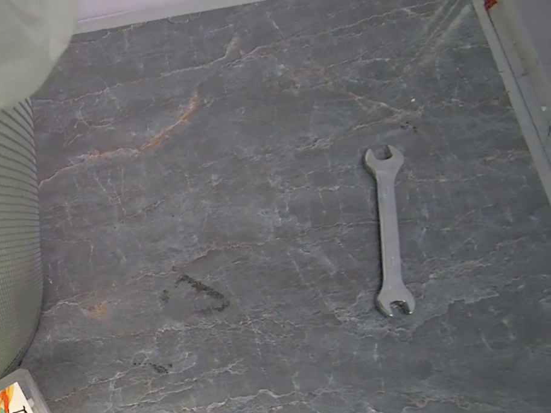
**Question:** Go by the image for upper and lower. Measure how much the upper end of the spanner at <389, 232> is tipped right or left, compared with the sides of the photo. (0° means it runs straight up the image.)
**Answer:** 4 deg left

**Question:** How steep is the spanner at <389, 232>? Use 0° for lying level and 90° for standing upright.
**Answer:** 1 deg

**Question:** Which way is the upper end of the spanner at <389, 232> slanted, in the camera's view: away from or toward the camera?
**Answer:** Away

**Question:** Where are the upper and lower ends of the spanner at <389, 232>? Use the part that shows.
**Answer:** <383, 145> and <395, 315>

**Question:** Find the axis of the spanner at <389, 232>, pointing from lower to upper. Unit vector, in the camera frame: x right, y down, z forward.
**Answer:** [-0.06, -0.81, 0.59]

